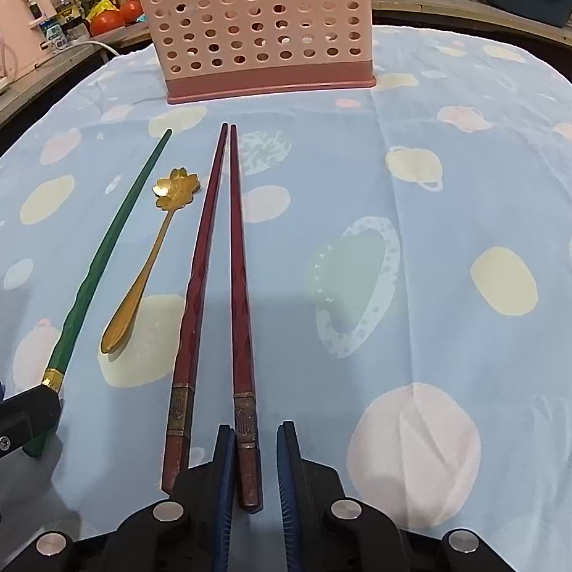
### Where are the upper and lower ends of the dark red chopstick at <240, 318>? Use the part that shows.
<232, 124> and <251, 512>

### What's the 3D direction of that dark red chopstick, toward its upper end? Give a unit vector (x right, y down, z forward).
x=-0.11, y=-0.76, z=0.64

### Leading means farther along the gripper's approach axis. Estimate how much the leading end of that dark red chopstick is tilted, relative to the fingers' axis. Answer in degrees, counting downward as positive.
-43

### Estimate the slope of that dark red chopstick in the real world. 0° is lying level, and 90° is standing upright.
1°.

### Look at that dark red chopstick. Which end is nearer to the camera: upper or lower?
Lower.

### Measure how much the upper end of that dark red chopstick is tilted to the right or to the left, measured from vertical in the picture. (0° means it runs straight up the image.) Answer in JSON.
{"direction": "left", "degrees": 3}

